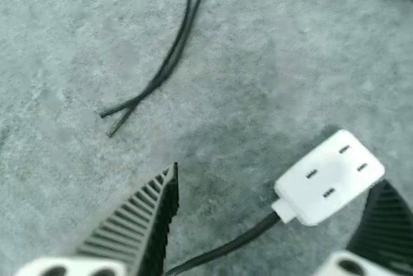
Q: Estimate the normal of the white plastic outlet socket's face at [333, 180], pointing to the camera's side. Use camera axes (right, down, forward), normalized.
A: x=-0.15, y=-0.28, z=-0.95
